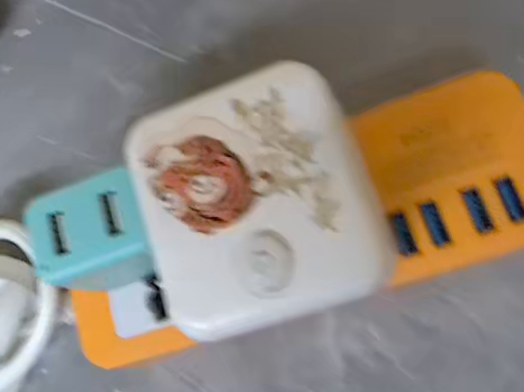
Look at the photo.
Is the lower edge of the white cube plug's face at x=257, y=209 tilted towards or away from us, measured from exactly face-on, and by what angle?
6 degrees towards

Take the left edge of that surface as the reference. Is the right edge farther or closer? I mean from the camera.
closer

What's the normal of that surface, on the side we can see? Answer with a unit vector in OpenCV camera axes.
x=-0.13, y=-0.12, z=-0.98

